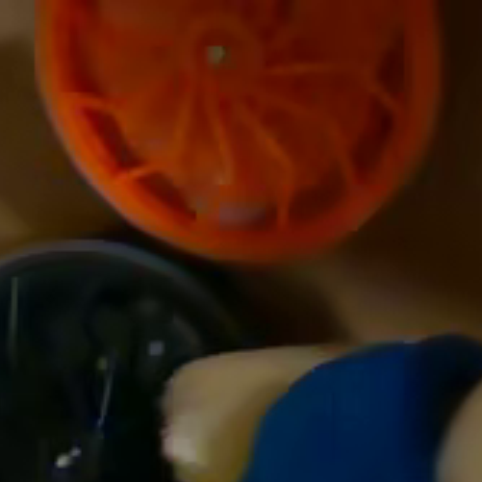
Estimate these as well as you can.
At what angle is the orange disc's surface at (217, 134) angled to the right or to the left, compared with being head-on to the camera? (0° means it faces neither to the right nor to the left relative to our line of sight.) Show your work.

Normal (right, down, forward): (-0.10, 0.10, -0.99)
Result: to the left by 7 degrees

